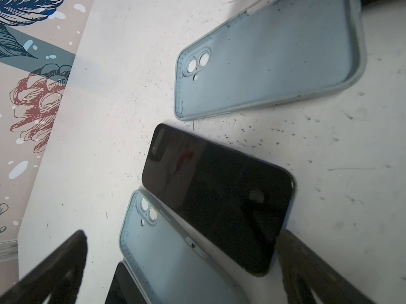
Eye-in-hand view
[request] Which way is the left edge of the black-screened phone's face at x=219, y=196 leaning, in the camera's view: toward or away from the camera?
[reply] away
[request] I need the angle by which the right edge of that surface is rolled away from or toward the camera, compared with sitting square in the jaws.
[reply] 42 degrees toward
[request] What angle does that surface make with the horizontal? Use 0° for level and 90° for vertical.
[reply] 1 degree
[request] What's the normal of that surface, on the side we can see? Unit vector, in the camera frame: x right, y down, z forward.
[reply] [-0.57, -0.10, -0.81]
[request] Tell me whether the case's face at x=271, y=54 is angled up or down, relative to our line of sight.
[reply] up
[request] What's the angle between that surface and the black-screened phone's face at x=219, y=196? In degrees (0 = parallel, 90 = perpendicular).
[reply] 2 degrees
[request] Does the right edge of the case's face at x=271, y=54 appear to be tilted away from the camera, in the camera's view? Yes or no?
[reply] no
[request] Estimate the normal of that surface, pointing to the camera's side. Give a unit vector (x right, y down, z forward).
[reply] [-0.61, -0.10, -0.79]
